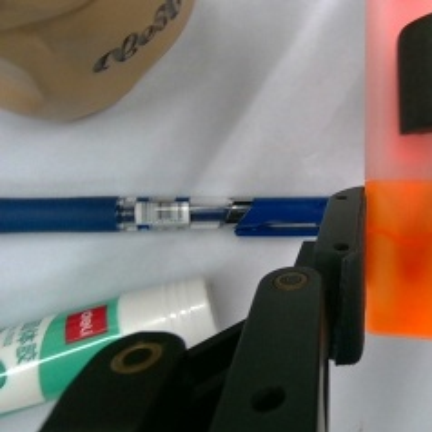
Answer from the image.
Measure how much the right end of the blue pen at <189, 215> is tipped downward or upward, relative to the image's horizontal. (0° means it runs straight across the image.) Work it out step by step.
Ends: right <325, 217>; left <0, 212>
Result: Down by 1 deg

